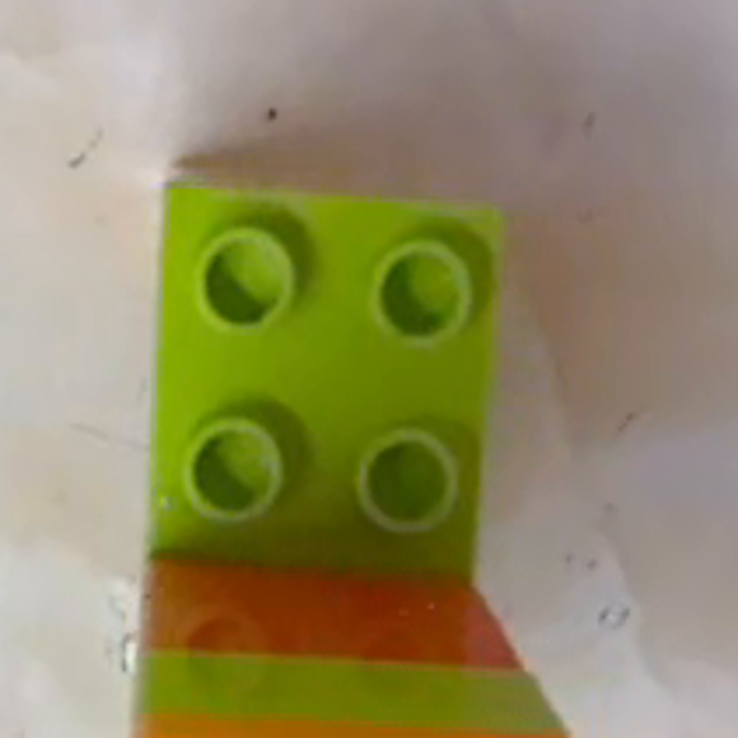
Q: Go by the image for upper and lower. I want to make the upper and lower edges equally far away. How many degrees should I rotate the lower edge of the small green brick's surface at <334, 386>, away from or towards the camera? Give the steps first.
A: Normal (right, down, forward): (0.06, 0.09, -0.99)
Result: turn it 6 deg towards the camera
